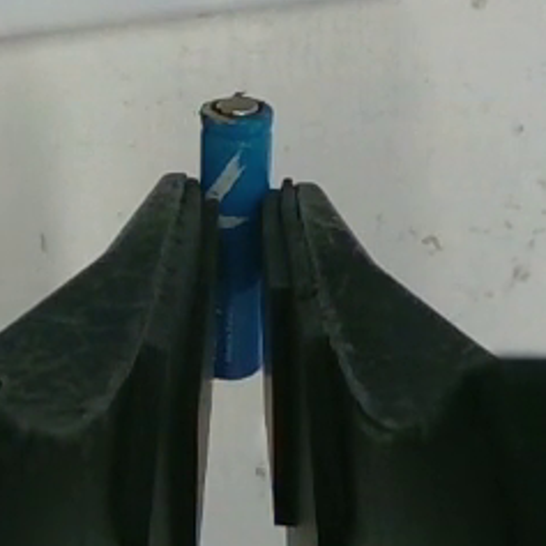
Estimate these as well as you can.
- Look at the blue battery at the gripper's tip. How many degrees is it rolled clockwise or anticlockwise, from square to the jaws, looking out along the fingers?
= 2° anticlockwise.
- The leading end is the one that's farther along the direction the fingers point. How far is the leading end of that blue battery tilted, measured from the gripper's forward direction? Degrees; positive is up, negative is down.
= 58
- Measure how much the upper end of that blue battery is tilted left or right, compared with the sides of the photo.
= 2° left.
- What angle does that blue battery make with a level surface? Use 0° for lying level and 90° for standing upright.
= 10°.
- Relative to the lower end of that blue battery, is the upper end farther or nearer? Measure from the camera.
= Nearer.
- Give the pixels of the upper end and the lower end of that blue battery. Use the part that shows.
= (234, 95) and (242, 378)
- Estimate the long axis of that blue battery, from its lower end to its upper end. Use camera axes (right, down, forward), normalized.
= [-0.02, -0.88, -0.48]
